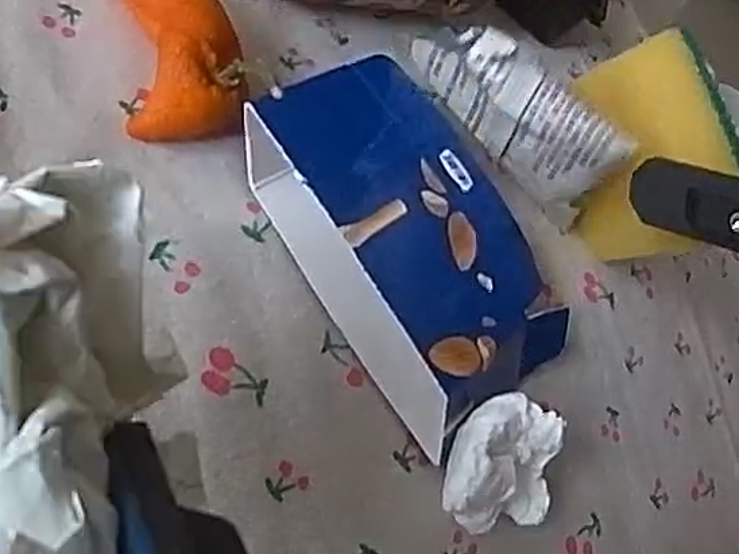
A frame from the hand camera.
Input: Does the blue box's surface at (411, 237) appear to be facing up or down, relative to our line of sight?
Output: Up.
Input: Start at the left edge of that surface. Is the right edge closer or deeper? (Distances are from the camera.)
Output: Deeper.
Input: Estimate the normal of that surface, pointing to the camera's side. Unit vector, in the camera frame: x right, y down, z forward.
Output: [0.59, -0.43, -0.69]
